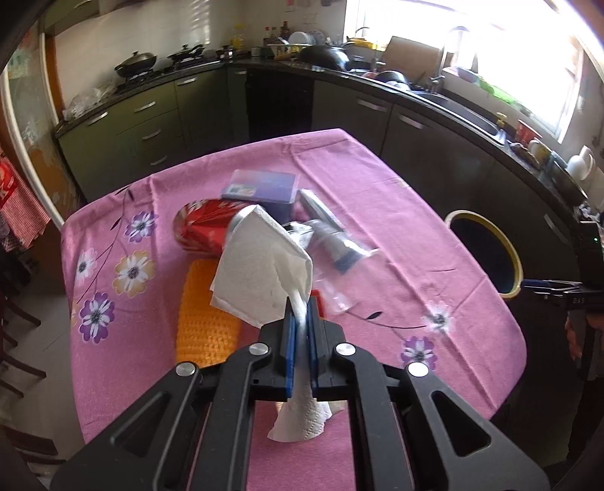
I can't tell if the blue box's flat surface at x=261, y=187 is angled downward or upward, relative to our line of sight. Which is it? Upward.
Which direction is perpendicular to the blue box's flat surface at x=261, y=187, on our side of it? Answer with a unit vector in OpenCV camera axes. [0.07, -0.63, -0.78]
